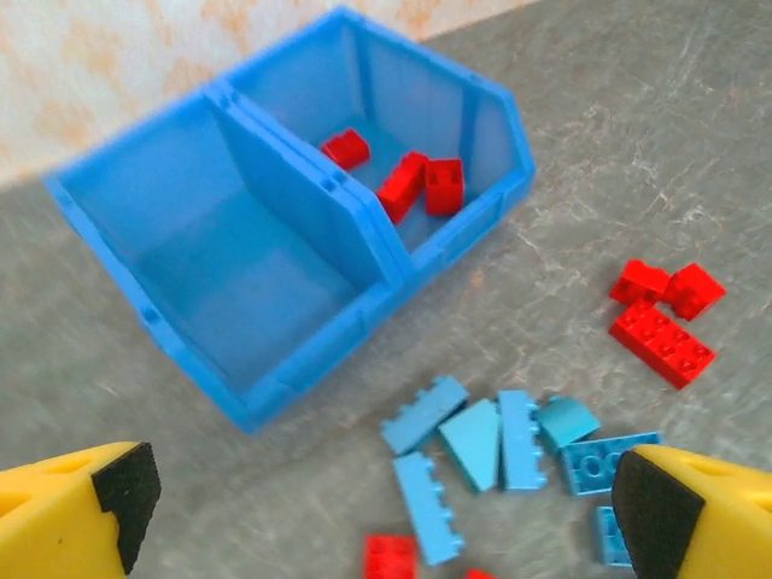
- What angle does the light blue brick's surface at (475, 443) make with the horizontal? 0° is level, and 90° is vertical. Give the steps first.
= Normal (right, down, forward): x=-0.08, y=-0.50, z=-0.86
Up: x=-0.08, y=-0.52, z=-0.85
Result: 1°
